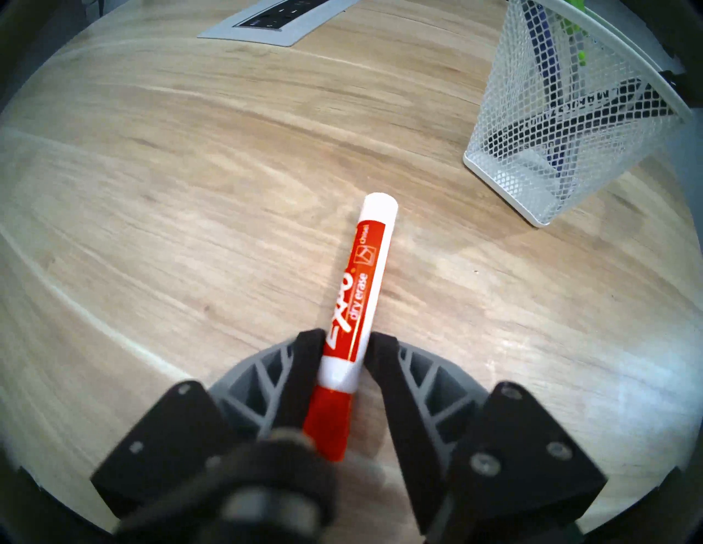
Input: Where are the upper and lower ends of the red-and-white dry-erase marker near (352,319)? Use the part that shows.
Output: (383,193) and (318,457)
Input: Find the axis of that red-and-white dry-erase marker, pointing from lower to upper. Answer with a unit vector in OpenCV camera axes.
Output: x=0.24, y=-0.92, z=0.31
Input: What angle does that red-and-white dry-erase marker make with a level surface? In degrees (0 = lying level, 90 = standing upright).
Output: 7°
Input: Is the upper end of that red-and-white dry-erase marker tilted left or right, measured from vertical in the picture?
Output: Right
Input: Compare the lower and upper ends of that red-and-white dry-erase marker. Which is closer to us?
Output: Lower
